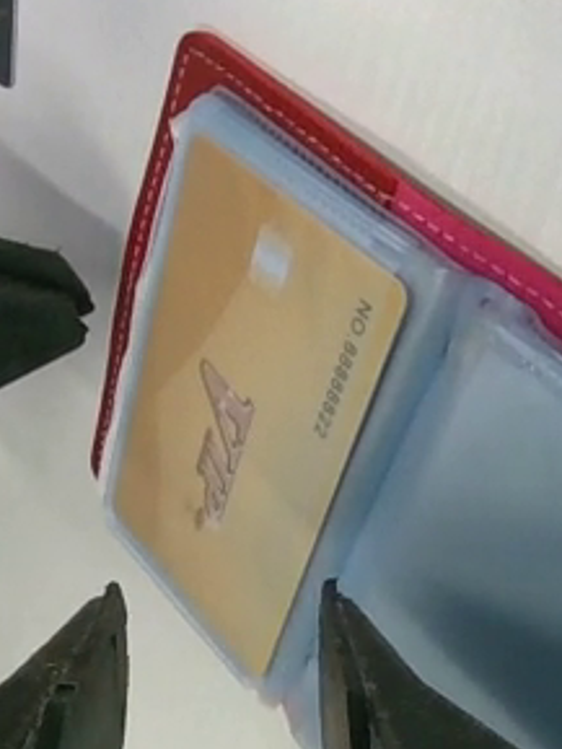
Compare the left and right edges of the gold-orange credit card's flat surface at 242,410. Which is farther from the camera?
the left edge

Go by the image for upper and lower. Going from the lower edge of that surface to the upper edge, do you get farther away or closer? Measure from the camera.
closer

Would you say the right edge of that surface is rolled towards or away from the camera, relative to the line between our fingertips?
towards

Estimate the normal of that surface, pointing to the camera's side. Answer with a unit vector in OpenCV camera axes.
(-0.75, 0.15, -0.64)

